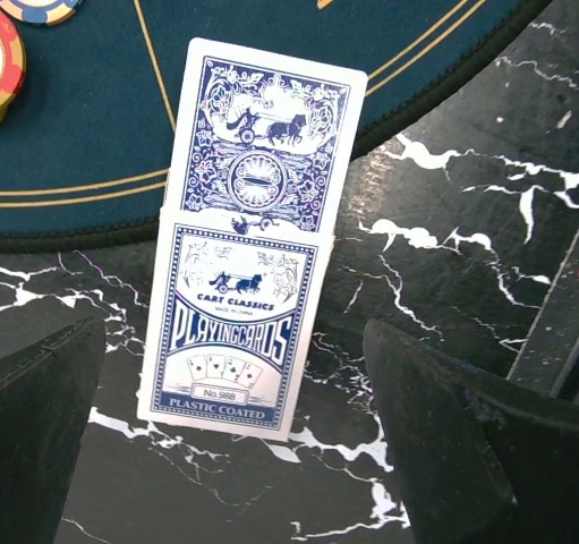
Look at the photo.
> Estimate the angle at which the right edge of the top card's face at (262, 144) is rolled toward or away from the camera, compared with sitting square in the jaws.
1 degree away from the camera
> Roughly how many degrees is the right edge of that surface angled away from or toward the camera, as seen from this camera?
4 degrees away from the camera
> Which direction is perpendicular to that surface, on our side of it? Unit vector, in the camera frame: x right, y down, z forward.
[0.13, 0.24, -0.96]
